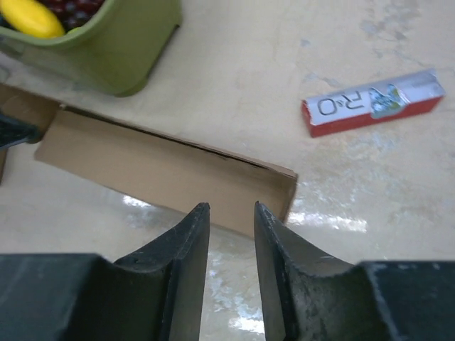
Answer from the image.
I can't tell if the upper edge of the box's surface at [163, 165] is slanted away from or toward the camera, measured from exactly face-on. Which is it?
away
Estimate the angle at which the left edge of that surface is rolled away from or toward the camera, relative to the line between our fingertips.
10 degrees away
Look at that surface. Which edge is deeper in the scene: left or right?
left
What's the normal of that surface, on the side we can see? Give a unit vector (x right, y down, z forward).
(-0.20, -0.20, -0.96)
